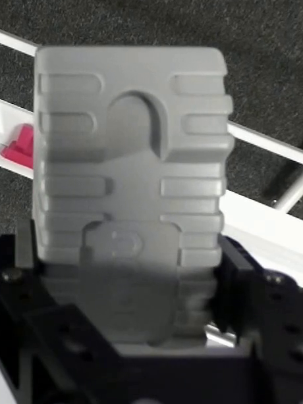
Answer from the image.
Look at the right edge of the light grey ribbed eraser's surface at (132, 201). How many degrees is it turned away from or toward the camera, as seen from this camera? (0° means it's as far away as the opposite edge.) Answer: 15 deg away from the camera
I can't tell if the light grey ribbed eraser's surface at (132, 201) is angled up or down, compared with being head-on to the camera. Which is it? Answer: down
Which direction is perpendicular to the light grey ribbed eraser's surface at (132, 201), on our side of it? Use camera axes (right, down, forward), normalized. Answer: (0.29, 0.19, -0.94)
